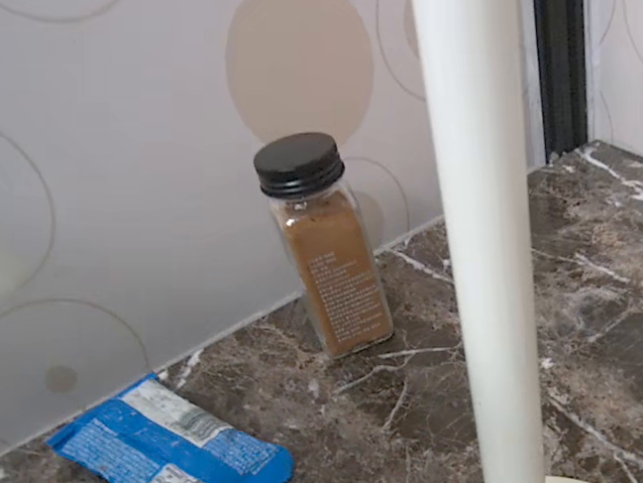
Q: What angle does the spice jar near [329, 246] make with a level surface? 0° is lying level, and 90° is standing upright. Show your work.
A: Ends: upper [290, 135]; lower [364, 347]
Axis, lower to upper (right, down, forward): [-0.30, -0.86, -0.40]
Up: [-0.27, -0.85, -0.45]
Result: 86 degrees
